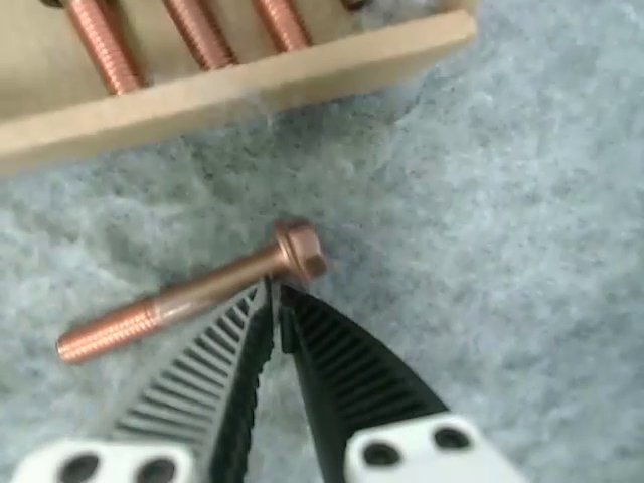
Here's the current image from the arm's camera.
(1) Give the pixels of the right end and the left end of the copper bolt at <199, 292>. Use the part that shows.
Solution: <318, 237> and <58, 357>
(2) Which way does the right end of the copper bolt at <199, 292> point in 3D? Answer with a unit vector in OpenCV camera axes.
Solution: [0.91, -0.42, 0.05]
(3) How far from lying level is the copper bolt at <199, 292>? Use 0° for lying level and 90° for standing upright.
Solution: 1°
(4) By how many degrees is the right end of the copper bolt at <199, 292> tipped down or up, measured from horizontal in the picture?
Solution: up by 25°
